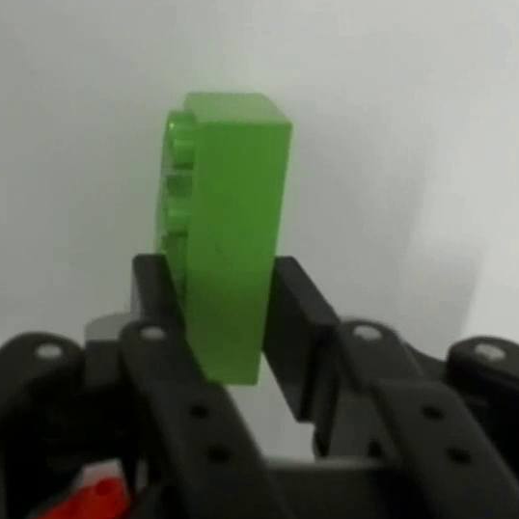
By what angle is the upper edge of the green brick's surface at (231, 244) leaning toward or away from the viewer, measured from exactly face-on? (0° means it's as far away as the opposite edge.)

21 degrees toward

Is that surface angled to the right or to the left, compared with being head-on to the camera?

right

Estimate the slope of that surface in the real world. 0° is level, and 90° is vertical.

3 degrees

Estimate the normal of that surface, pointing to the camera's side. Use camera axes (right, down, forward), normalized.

x=0.20, y=0.38, z=-0.90

